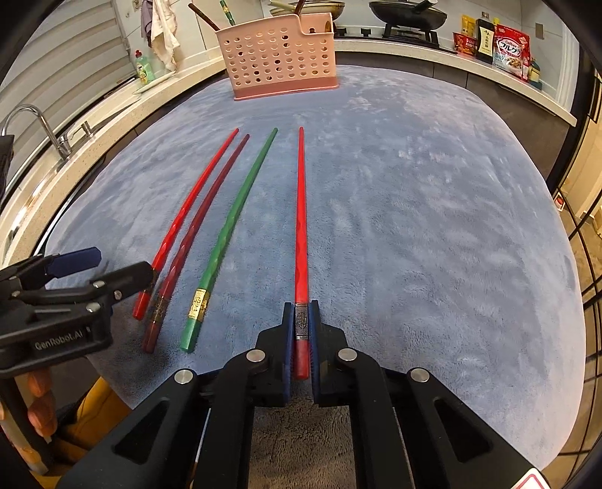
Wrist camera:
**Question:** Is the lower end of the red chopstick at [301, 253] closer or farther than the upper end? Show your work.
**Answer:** Ends: lower [302, 379]; upper [301, 126]
Axis, upper to lower (right, down, forward): (0.00, 0.80, -0.60)
Result: closer

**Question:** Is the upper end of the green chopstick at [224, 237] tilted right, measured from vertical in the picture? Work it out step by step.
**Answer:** Ends: upper [276, 128]; lower [185, 351]
Result: yes

